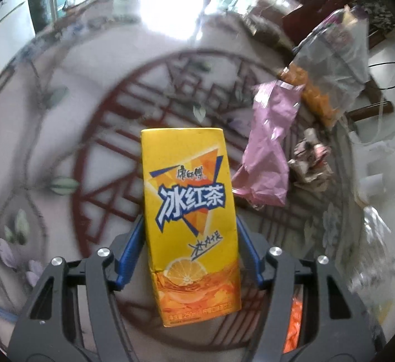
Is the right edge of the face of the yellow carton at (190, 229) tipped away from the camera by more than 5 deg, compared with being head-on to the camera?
yep
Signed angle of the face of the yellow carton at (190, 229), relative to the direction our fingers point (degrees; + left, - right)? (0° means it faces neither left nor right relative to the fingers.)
-14
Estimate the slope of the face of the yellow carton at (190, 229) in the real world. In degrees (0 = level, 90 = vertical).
5 deg
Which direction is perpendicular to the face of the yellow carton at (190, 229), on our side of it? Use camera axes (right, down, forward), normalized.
x=0.27, y=-0.16, z=-0.95
